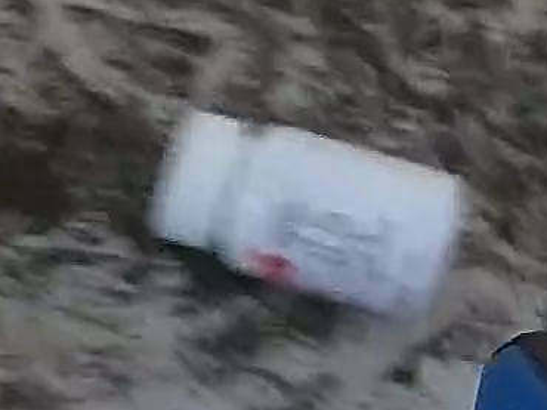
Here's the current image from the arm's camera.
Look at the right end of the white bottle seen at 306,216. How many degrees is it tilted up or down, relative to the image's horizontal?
19° down
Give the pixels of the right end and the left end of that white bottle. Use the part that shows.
453,265 and 159,165
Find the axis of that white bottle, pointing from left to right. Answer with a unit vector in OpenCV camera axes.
x=0.94, y=0.33, z=-0.02
